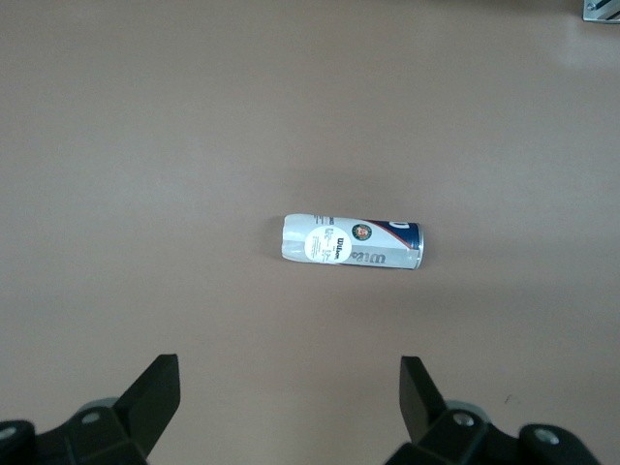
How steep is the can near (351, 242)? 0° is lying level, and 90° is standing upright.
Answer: 1°
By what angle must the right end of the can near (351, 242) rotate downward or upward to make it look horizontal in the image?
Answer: Turn it up by 4°
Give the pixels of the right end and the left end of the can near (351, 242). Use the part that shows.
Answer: (423, 248) and (282, 237)
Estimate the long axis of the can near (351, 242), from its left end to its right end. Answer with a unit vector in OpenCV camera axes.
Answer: (1.00, 0.08, 0.01)
